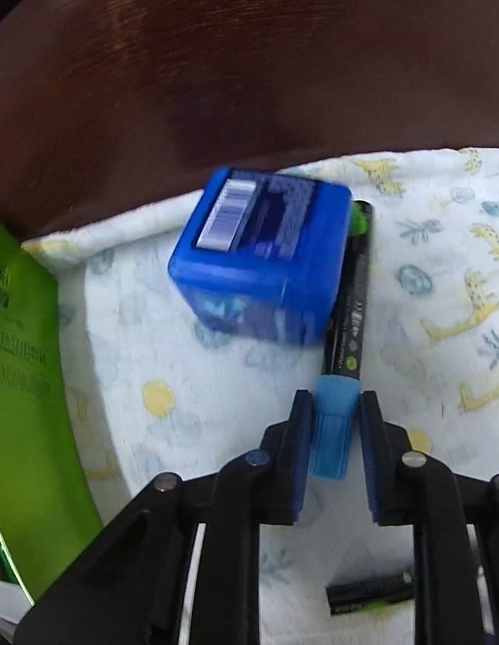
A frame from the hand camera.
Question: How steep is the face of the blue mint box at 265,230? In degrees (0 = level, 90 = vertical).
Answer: 3°

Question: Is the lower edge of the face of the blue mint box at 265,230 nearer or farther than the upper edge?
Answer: nearer

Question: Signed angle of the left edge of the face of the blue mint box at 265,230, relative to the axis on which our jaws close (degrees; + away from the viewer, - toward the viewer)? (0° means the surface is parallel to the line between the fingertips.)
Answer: -10

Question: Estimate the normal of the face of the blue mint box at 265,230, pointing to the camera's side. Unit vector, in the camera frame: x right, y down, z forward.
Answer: (-0.09, -0.34, -0.94)

